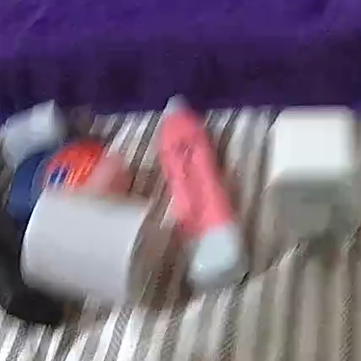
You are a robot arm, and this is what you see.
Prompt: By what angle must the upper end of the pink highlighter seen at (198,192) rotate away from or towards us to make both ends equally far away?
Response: Turn it 49° towards us

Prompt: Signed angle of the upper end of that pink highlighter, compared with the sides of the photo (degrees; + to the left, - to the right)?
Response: 16

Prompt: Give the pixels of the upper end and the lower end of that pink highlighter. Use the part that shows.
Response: (171,98) and (226,285)

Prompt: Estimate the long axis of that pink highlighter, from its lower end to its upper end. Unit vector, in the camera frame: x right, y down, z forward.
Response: [-0.17, -0.64, 0.75]

